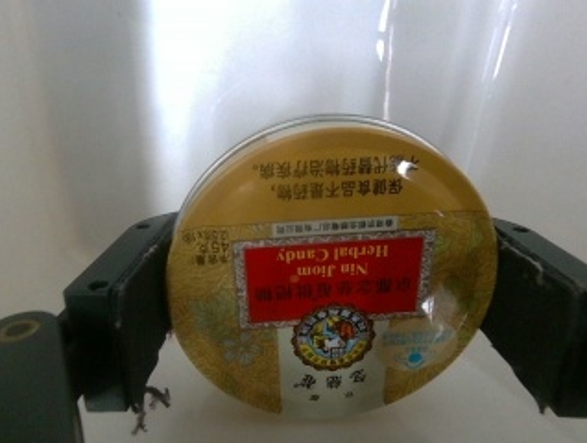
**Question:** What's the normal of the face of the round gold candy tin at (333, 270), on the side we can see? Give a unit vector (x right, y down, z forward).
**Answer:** (0.07, 0.35, -0.94)

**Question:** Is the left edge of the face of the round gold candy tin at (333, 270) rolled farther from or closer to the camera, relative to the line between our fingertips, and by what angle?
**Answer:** Closer to the camera by 3 degrees

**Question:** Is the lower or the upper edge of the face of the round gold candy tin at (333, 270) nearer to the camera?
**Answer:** The upper edge

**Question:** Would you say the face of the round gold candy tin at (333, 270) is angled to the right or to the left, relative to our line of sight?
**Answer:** To the right

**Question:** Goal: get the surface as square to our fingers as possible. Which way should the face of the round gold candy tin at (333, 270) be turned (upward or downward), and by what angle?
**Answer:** Turn it upward by 2 degrees

